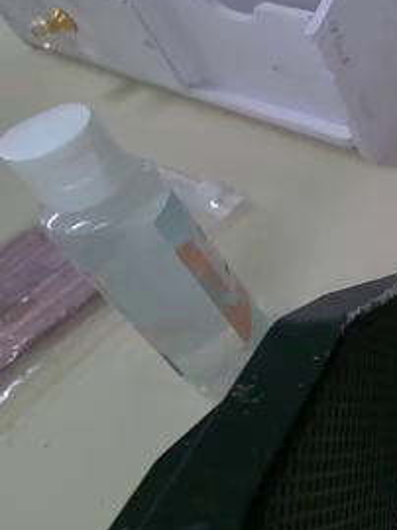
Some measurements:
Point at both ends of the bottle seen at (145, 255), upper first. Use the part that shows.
(29, 119) and (247, 377)
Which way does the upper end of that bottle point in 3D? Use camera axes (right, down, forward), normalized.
x=-0.47, y=-0.68, z=-0.56
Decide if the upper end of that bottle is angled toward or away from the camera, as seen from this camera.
Toward the camera
